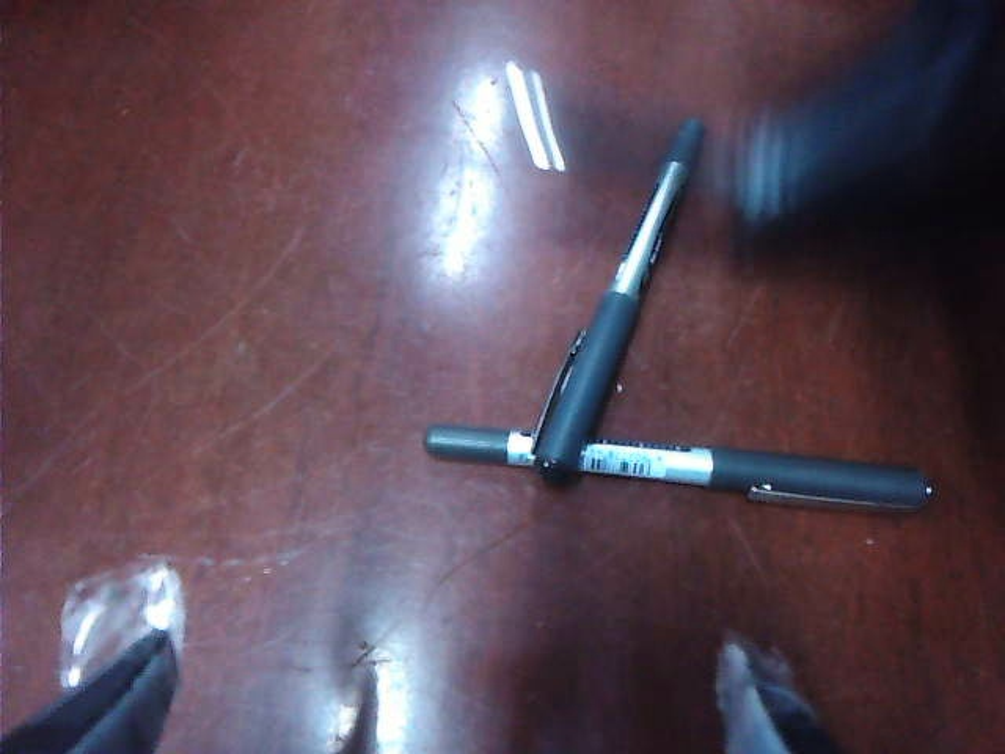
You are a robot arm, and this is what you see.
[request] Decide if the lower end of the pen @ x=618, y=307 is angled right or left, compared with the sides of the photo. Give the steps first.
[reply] Ends: lower x=545, y=479; upper x=698, y=120
Result: left
